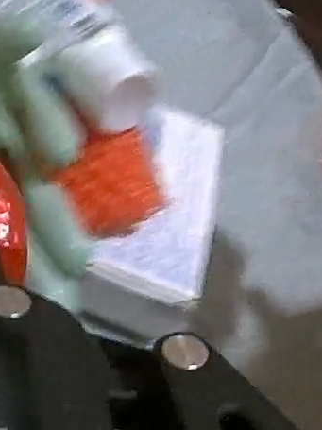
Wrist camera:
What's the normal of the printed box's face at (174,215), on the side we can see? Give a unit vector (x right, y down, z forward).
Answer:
x=0.43, y=-0.57, z=-0.70
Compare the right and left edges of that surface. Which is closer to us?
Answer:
left
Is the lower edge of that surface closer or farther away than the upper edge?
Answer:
closer
